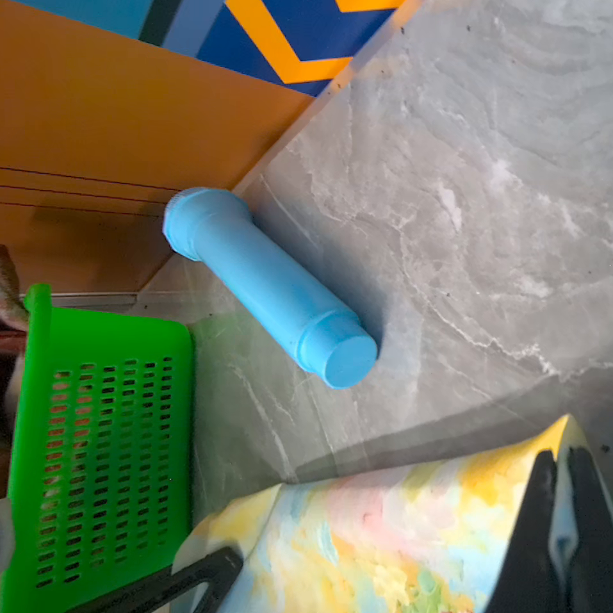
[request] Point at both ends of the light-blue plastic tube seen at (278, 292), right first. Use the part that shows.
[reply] (364, 376) and (178, 194)
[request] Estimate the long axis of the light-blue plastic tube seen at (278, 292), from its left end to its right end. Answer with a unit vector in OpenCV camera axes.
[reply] [0.41, 0.41, -0.82]
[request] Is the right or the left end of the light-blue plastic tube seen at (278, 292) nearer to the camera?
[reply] right
